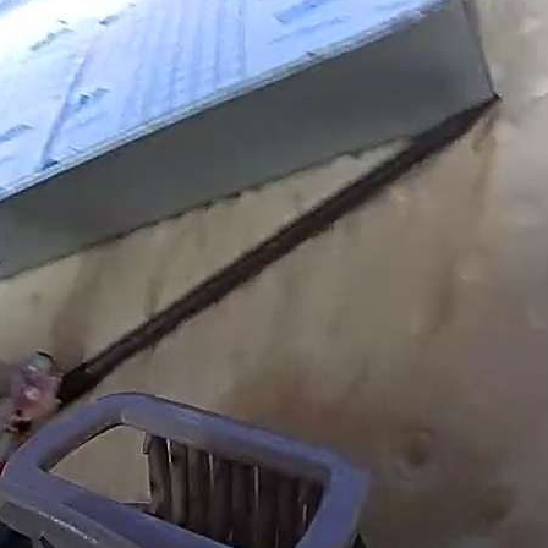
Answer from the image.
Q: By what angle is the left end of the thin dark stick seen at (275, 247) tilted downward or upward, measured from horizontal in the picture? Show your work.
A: Ends: left (56, 396); right (493, 101)
Result: 34° downward.
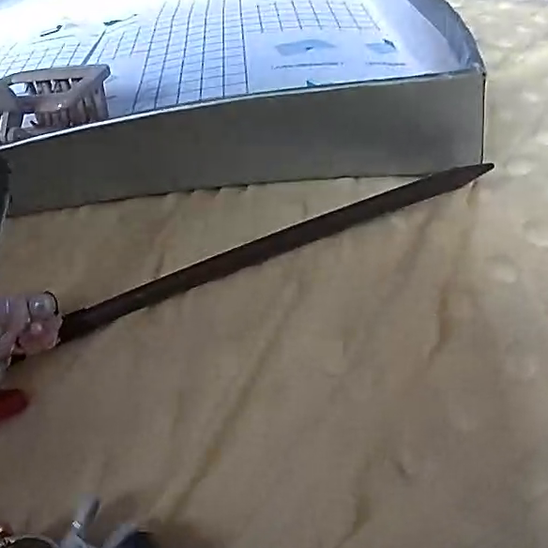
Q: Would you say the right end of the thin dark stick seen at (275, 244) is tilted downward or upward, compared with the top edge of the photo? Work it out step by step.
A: Ends: right (492, 165); left (56, 333)
Result: Upward.
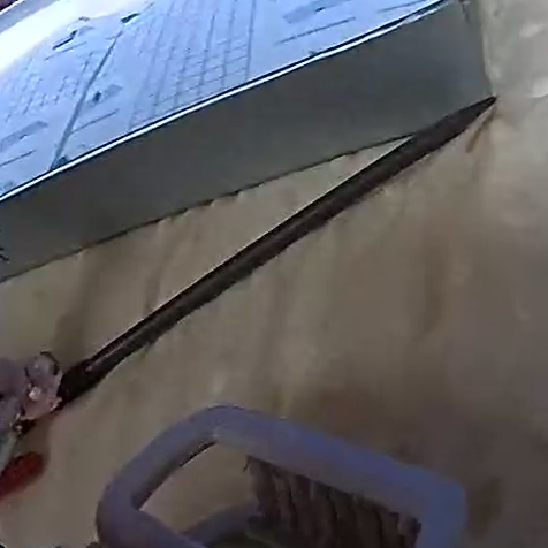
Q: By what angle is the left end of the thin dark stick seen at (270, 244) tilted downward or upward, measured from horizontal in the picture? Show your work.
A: Ends: left (54, 397); right (492, 100)
Result: 34° downward.
